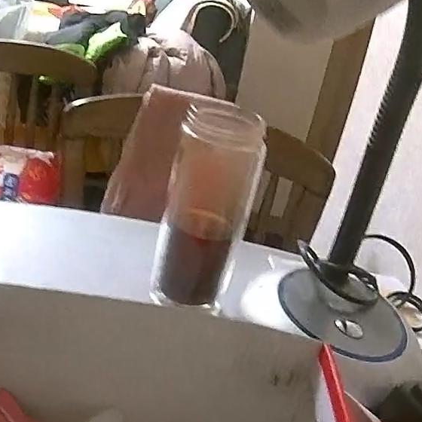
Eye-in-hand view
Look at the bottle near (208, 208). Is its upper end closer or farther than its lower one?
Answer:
closer
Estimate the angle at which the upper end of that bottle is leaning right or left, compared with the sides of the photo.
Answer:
right by 16 degrees
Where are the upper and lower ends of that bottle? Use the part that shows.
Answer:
(235, 107) and (179, 309)
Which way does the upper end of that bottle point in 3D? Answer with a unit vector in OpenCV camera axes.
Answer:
[0.26, -0.87, -0.41]
